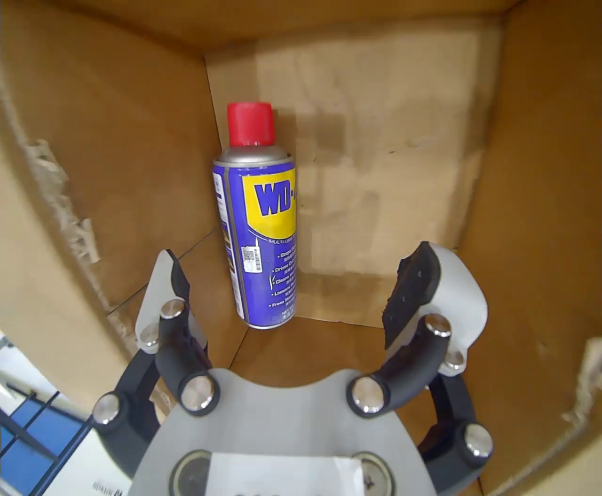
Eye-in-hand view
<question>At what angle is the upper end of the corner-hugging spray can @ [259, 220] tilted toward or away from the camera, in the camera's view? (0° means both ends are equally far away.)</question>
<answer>24 degrees toward the camera.</answer>
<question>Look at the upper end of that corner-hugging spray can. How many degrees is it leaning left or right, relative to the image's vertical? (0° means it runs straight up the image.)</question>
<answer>4 degrees left.</answer>
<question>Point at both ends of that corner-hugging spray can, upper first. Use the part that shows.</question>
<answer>[251, 102] and [267, 329]</answer>
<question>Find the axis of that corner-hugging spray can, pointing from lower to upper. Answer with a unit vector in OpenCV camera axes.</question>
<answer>[0.01, -0.90, -0.44]</answer>
